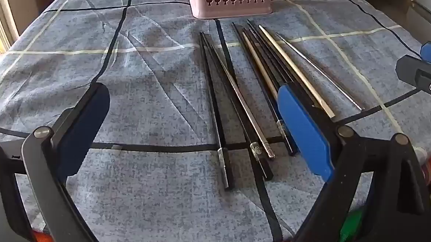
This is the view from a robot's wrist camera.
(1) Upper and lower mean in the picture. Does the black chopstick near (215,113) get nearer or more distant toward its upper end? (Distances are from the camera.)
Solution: More distant.
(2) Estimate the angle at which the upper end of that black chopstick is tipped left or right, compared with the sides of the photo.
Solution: 11° left.
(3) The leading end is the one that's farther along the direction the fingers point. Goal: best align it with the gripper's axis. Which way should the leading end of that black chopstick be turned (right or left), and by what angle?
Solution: Turn it 4° right.
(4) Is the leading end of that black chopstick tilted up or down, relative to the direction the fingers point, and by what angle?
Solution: 13° up.
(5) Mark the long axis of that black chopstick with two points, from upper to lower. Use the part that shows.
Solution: (200,36) and (229,189)
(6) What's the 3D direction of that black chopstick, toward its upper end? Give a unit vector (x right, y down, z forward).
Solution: [-0.15, -0.80, 0.58]
